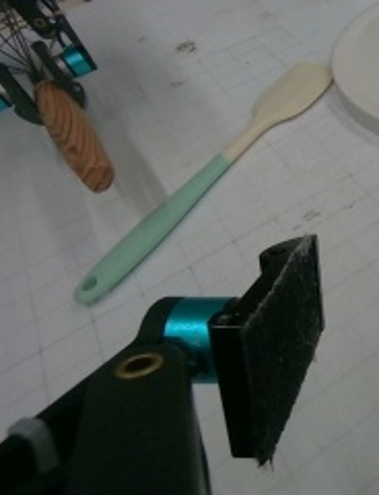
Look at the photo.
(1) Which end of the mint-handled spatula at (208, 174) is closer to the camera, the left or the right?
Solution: The left end.
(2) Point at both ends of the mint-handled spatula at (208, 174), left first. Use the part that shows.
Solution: (79, 302) and (322, 61)
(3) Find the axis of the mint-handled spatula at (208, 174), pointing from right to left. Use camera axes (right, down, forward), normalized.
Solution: [-0.61, 0.74, -0.29]
